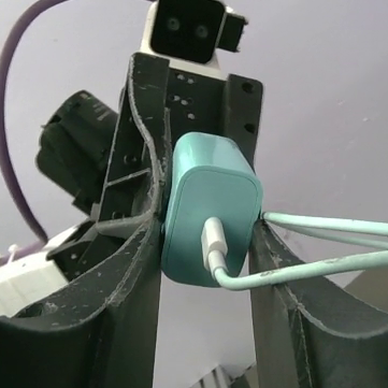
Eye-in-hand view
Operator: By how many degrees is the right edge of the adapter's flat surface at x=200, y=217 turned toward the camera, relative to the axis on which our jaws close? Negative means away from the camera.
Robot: -4
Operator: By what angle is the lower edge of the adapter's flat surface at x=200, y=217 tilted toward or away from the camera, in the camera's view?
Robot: Away from the camera by 23°
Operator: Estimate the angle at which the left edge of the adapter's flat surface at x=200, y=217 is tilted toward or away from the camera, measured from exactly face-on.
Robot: Toward the camera by 2°
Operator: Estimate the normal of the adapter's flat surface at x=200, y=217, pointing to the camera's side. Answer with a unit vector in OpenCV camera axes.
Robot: (0.02, 0.34, -0.94)
